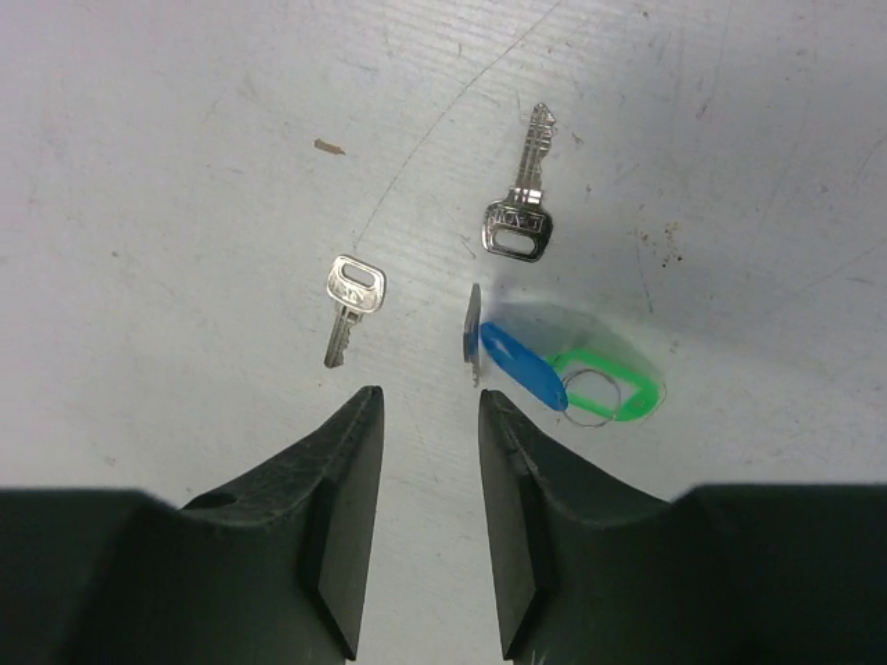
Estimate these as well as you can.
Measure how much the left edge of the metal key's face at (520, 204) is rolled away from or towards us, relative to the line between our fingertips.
16° away from us.
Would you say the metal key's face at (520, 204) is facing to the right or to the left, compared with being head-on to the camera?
To the left.
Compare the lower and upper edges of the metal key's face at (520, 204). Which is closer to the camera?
The upper edge.
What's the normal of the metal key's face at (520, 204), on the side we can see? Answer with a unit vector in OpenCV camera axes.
[-0.27, 0.38, -0.88]
